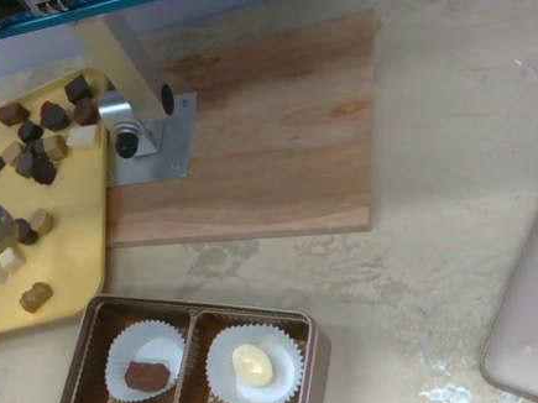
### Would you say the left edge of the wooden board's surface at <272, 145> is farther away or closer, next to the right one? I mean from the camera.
farther away

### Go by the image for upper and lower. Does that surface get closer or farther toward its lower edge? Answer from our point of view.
closer

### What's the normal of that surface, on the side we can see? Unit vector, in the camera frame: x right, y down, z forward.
x=-0.29, y=-0.47, z=-0.83

